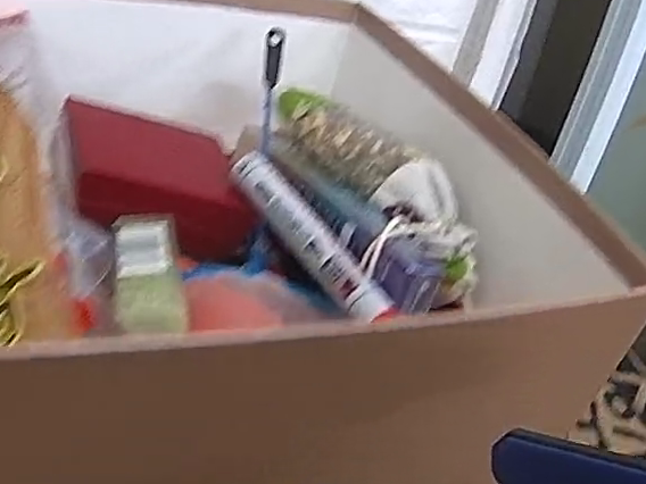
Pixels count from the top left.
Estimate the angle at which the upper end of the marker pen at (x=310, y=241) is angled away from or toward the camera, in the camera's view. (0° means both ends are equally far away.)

away by 29 deg

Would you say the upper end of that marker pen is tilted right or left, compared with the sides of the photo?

left

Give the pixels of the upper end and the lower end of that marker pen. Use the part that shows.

(x=238, y=156) and (x=380, y=327)

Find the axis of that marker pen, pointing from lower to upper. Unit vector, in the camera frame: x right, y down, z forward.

x=-0.57, y=-0.67, z=0.46

